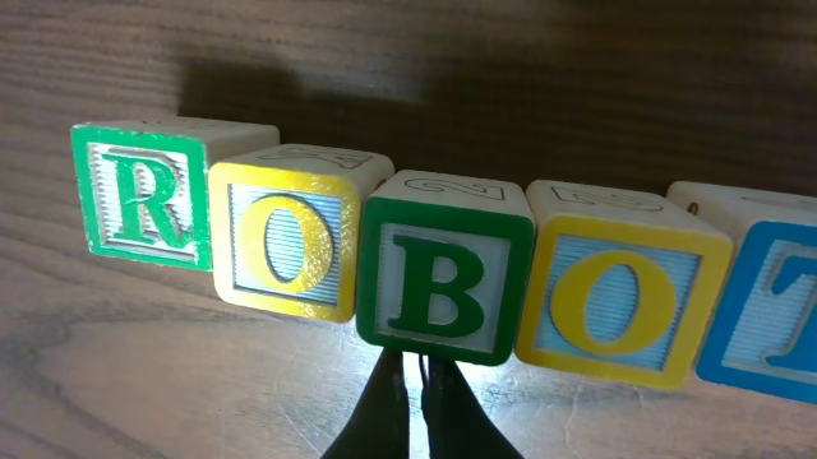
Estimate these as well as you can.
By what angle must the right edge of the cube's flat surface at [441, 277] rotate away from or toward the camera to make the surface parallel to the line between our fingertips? Turn it away from the camera by 9°.
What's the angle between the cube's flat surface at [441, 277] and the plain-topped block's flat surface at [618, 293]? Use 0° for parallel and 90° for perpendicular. 1°.
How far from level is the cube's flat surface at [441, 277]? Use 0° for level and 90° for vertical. 2°.
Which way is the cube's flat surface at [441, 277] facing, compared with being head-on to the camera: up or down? Down.
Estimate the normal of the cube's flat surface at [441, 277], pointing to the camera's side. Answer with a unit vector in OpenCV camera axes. x=-0.15, y=0.28, z=-0.95
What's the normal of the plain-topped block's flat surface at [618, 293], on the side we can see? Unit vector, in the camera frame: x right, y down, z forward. x=-0.16, y=0.30, z=-0.94
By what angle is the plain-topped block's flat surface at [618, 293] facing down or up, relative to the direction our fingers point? Up by 7°.
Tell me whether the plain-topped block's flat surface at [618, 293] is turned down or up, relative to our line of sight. Down.
